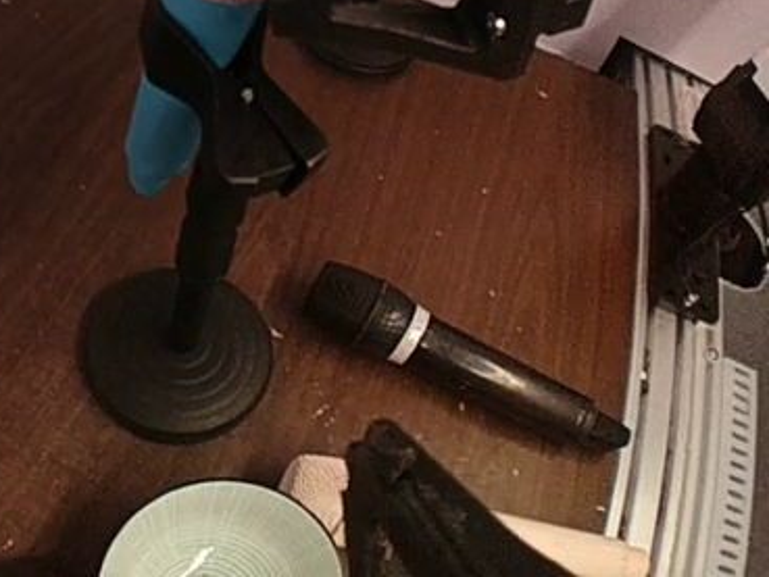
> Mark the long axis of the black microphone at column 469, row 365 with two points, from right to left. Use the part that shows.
column 627, row 444 and column 313, row 284
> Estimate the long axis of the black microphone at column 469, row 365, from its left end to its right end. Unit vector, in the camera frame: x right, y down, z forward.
[0.87, 0.46, 0.17]
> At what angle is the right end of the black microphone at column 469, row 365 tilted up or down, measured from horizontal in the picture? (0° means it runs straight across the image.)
27° down.
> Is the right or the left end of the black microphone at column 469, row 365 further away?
The right end.
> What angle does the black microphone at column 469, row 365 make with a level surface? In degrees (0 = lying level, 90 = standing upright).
4°.
